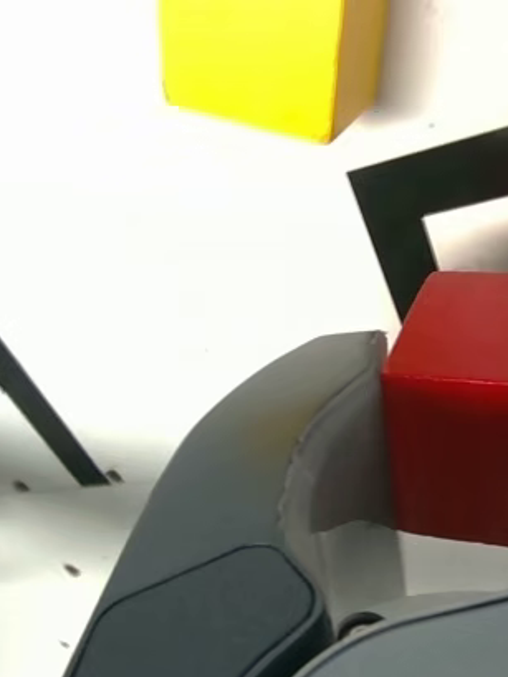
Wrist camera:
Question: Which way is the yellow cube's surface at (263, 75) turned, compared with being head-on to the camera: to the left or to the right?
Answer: to the left

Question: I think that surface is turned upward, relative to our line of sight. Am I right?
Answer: no

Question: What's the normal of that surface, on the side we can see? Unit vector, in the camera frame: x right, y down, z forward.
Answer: [-0.39, 0.52, -0.76]

